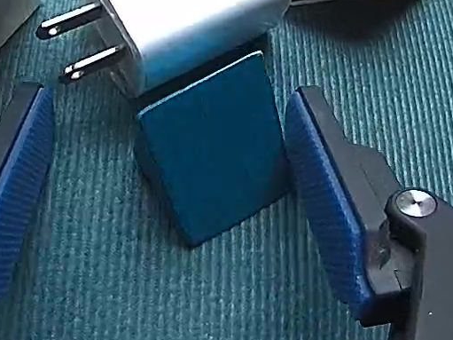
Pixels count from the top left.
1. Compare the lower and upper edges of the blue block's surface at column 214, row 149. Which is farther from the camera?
lower
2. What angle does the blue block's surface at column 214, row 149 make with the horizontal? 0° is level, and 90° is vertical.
42 degrees
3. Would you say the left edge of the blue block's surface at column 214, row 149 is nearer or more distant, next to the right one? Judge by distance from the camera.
nearer
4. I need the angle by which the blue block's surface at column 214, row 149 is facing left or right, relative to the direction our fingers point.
21 degrees right
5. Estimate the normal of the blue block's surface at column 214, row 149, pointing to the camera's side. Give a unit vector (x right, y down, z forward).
(0.46, 0.39, -0.79)
